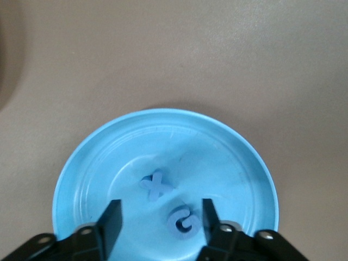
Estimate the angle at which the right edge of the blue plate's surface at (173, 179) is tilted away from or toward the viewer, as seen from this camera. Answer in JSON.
{"direction": "none", "degrees": 0}

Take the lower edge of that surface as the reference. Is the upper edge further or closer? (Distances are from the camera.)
Closer

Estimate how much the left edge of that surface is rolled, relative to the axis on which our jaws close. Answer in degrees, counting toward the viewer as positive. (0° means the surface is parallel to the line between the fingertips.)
0

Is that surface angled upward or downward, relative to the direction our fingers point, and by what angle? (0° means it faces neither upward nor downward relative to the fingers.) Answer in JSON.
{"direction": "down", "degrees": 2}

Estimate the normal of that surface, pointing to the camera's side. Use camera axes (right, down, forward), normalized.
x=0.00, y=0.15, z=-0.99

